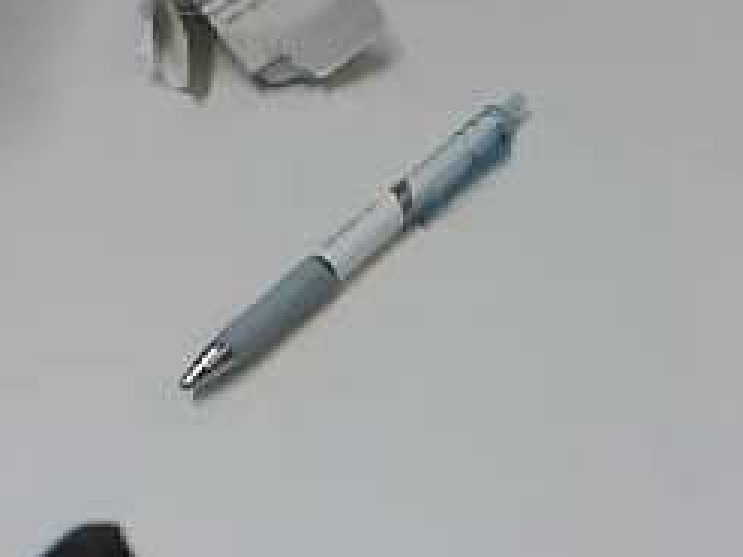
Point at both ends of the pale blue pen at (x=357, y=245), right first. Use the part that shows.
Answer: (x=527, y=104) and (x=184, y=389)
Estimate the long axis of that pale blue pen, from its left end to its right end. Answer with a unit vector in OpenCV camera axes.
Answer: (0.68, -0.58, 0.44)
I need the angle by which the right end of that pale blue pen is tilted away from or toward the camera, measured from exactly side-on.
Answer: 27° away from the camera
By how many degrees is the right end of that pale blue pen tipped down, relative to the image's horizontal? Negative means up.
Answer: -40
